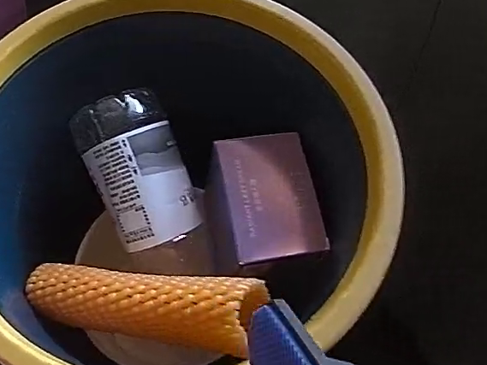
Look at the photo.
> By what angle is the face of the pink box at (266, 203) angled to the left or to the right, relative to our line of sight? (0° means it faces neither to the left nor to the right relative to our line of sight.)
10° right
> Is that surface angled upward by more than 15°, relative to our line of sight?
yep
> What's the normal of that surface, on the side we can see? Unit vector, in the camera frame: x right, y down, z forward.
[0.12, -0.48, -0.87]
